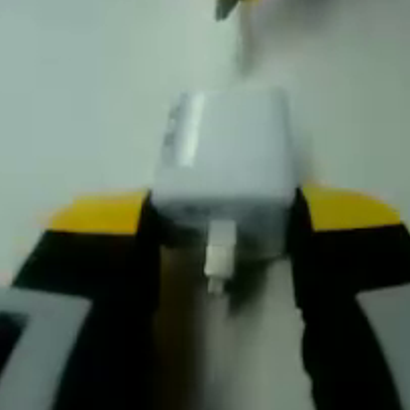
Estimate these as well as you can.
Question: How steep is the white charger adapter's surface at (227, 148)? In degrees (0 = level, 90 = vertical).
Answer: 2°

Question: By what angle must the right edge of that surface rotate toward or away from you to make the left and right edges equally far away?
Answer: turn it 4° away from me

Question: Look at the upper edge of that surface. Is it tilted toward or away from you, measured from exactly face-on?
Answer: away from me

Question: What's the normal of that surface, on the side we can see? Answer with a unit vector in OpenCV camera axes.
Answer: [-0.08, -0.59, -0.80]

